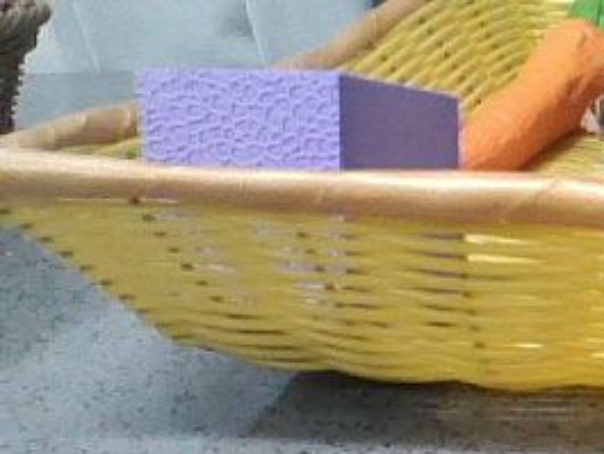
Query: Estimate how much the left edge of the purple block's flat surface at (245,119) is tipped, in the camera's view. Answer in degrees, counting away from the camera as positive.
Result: 39
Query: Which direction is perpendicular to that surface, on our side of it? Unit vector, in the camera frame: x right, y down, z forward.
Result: [-0.61, 0.02, -0.80]
